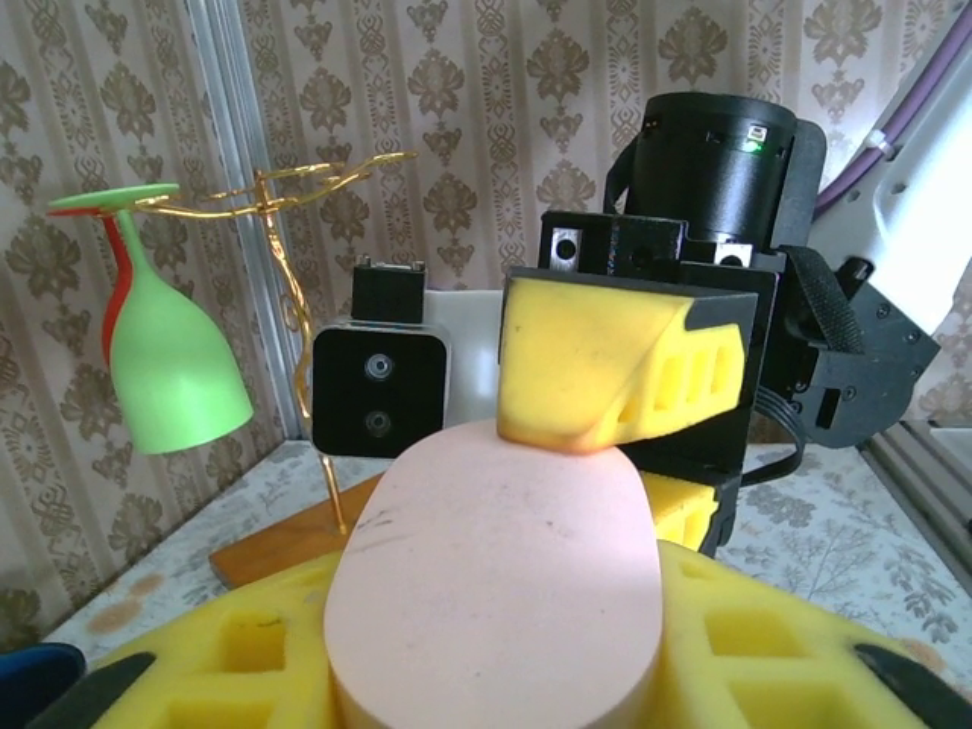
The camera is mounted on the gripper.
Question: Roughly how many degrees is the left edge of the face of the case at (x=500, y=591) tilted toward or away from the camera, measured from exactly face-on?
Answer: toward the camera by 2°

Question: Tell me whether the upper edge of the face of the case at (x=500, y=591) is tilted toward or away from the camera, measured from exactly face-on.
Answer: away from the camera

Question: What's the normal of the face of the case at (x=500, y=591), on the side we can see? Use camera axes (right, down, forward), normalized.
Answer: x=0.01, y=-0.88, z=-0.48

